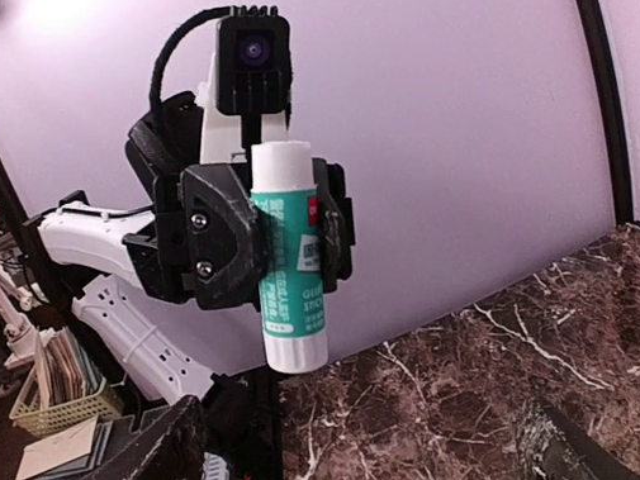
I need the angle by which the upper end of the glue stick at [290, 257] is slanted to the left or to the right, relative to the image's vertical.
Left by 5 degrees.
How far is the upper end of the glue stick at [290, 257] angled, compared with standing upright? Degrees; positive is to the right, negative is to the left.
20
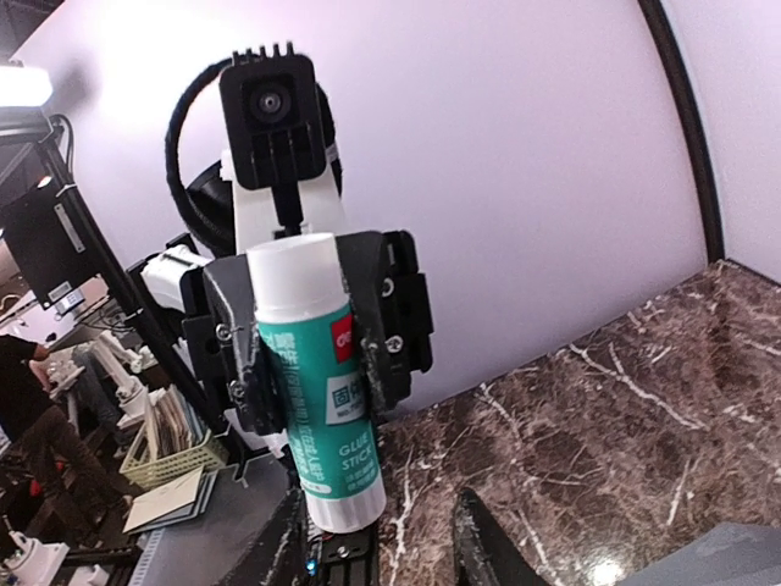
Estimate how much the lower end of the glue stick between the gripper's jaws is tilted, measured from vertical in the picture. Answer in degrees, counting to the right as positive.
14
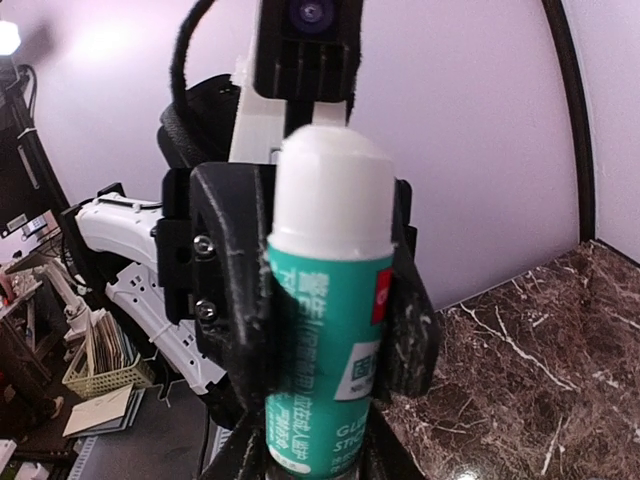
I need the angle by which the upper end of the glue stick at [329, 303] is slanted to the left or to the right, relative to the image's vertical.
Right by 3 degrees.
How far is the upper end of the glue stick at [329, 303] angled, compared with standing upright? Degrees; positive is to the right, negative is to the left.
25
